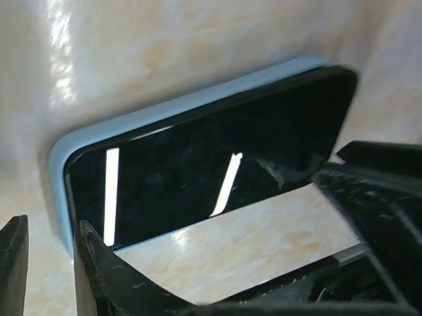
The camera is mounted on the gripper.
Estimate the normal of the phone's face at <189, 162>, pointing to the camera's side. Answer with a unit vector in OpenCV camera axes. x=0.57, y=0.54, z=-0.62
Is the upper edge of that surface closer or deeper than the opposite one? Closer
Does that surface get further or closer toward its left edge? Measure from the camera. Closer
